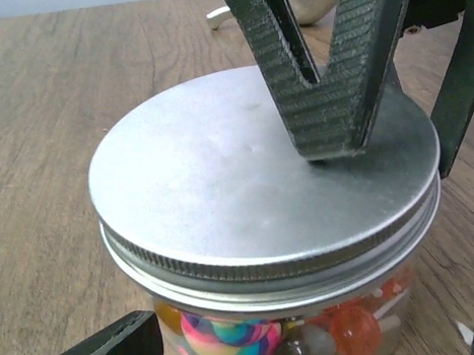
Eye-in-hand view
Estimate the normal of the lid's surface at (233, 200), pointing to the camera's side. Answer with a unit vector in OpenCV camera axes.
(-0.13, -0.79, -0.59)
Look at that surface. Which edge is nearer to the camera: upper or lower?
The lower edge
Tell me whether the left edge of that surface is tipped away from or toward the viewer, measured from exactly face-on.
Away from the viewer
